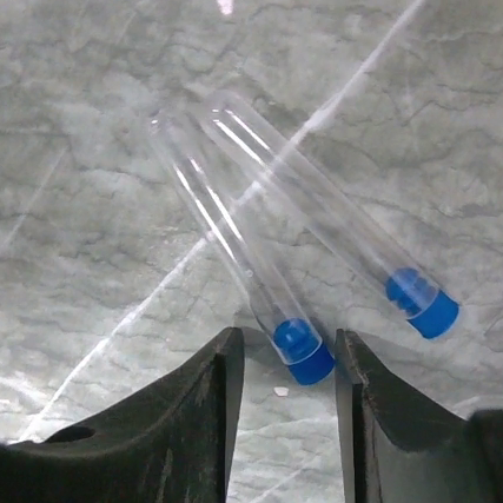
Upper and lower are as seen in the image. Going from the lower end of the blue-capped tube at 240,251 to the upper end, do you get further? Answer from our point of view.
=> No
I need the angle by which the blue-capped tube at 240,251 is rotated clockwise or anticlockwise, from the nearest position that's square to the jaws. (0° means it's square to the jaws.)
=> Anticlockwise by 34°
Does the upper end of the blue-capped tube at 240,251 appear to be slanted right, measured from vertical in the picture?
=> No
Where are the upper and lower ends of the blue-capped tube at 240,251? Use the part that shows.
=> 152,115 and 322,378
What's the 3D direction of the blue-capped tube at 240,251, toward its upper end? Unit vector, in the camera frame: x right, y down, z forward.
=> (-0.53, -0.83, -0.17)
